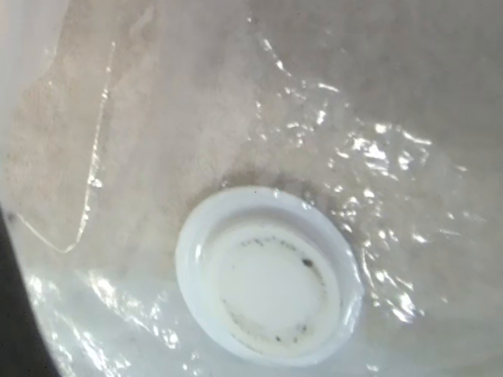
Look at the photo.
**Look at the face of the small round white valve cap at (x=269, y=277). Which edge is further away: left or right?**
right

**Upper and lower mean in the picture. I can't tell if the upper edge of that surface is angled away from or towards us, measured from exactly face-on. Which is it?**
towards

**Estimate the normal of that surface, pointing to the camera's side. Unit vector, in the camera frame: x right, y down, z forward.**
x=0.17, y=0.27, z=-0.95

